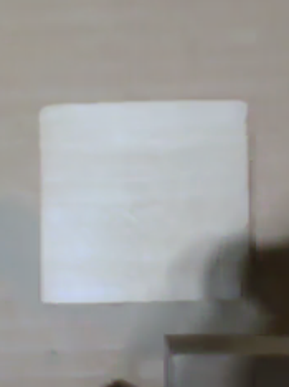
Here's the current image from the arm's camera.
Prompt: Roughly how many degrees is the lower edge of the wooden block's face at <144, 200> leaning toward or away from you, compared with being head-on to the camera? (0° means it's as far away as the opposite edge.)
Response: toward by 4°

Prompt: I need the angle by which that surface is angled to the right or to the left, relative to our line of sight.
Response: left by 1°

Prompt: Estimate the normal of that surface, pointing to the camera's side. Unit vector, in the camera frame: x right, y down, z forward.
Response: (-0.02, -0.09, -1.00)

